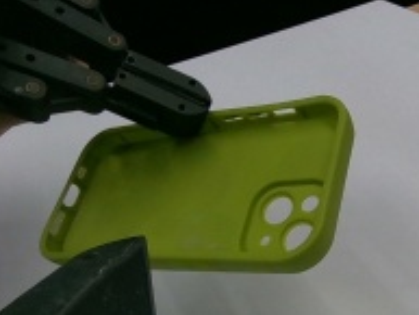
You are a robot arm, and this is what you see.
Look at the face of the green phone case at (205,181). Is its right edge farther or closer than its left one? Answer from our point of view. Closer
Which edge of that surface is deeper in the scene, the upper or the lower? Upper
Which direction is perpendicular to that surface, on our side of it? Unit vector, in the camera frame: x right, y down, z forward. [-0.55, -0.55, -0.63]
